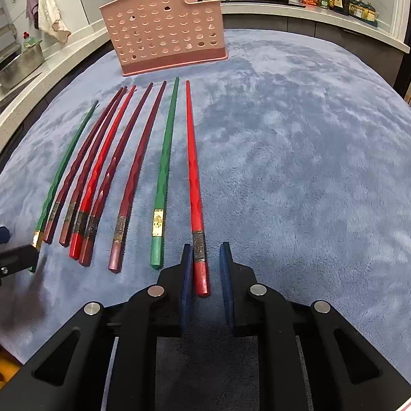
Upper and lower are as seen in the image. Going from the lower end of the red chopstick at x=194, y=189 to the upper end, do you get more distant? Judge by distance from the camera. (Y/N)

Y

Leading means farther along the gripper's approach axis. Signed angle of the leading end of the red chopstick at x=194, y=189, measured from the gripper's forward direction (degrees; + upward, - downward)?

43

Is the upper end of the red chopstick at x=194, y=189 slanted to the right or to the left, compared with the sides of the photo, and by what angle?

To the left by 4°.

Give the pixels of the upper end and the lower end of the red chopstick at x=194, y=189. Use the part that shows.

x=187, y=81 and x=203, y=297

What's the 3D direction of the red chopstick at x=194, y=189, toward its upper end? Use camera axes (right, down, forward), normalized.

[-0.09, -0.86, 0.50]

